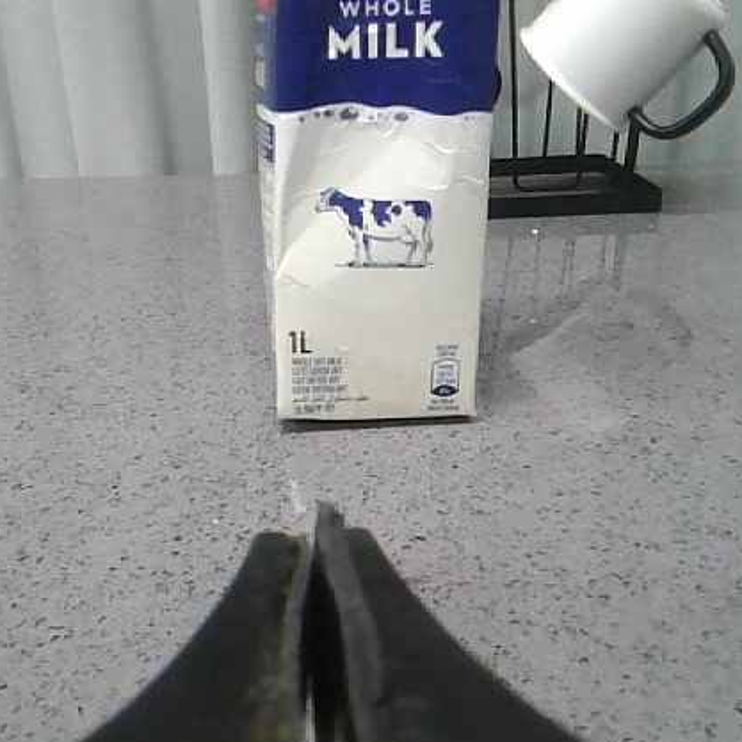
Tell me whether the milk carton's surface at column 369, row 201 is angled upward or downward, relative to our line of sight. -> down
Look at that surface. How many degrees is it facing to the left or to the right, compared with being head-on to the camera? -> right by 3°
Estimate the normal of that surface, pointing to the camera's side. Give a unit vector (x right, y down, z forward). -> x=0.06, y=0.38, z=-0.92
